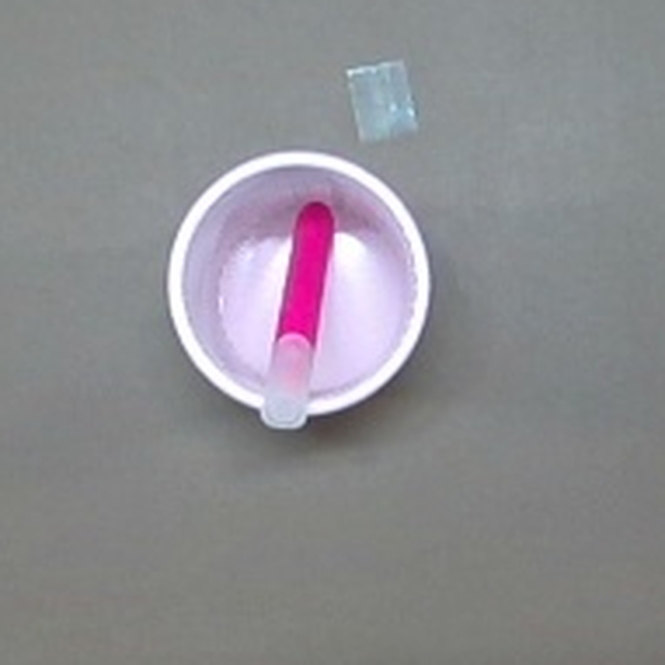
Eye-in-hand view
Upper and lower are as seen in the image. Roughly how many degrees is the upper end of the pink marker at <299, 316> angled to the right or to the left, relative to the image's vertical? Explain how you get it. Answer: Ends: upper <319, 203>; lower <280, 428>
Result: 10 degrees to the right
